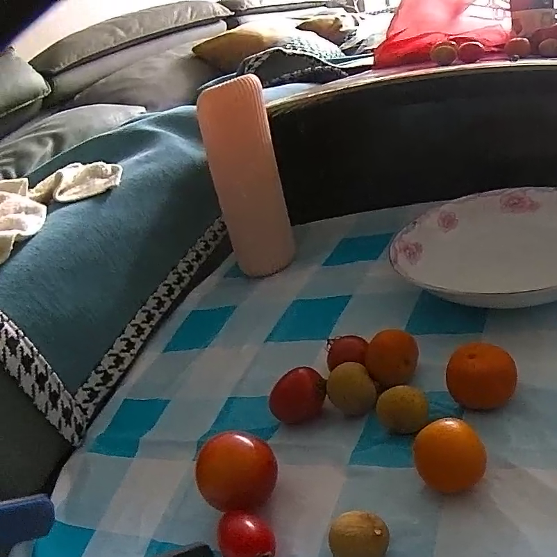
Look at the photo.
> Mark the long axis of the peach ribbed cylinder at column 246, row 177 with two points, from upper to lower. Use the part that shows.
column 229, row 79 and column 270, row 274
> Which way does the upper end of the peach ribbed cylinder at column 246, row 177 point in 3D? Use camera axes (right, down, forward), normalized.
x=-0.29, y=-0.87, z=-0.40
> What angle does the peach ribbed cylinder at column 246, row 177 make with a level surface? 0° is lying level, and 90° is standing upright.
85°
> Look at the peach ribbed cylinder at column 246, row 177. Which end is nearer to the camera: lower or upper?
upper
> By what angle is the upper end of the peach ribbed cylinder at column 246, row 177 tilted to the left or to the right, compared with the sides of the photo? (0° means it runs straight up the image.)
left by 12°
